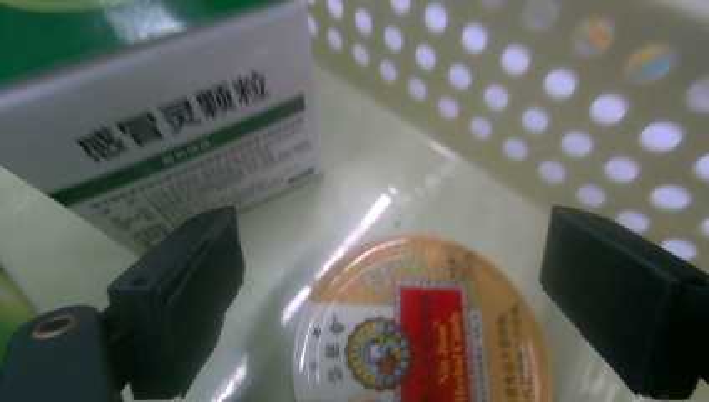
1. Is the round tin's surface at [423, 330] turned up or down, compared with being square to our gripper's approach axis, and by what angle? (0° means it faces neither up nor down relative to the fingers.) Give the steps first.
Normal (right, down, forward): [-0.01, -0.43, -0.90]
Fingers: [0.00, -0.30, 0.95]
Result: Up by 43°.
